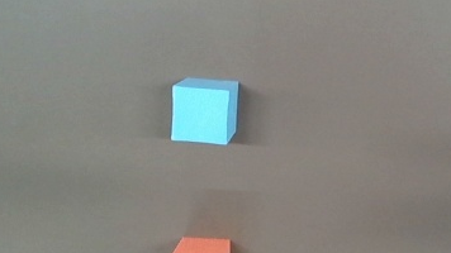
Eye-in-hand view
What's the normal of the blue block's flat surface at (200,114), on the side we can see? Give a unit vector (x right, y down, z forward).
[-0.17, 0.19, -0.97]
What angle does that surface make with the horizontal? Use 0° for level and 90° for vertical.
2 deg.
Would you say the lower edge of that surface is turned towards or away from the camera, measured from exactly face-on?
Away.
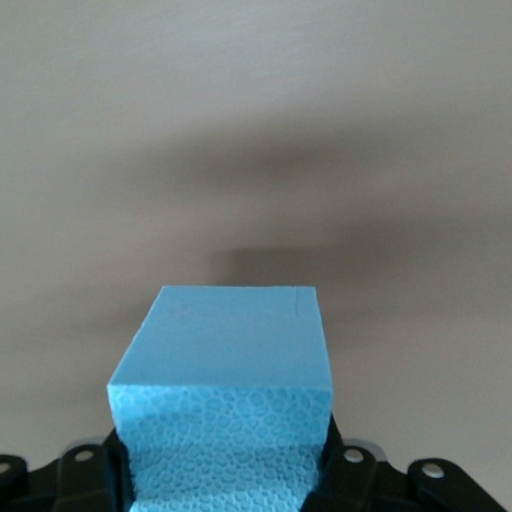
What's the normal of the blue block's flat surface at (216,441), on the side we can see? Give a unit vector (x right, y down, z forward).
[-0.01, 0.35, -0.94]
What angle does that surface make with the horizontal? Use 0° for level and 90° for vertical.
4 deg.
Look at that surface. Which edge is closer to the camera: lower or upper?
Upper.
